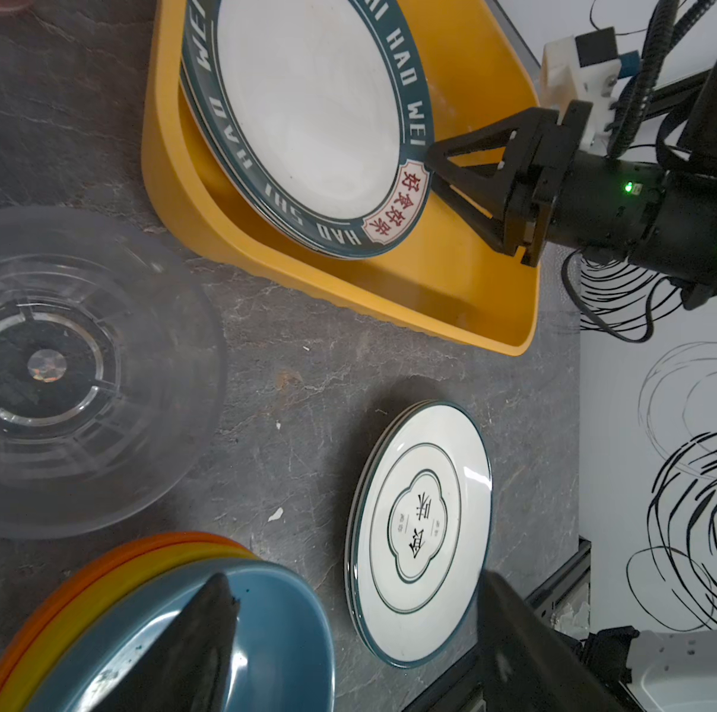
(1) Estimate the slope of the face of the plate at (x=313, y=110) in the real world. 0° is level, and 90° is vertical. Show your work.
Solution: Normal (right, down, forward): [0.66, -0.03, -0.75]
Up: [0.71, -0.01, -0.70]
Result: 4 degrees.
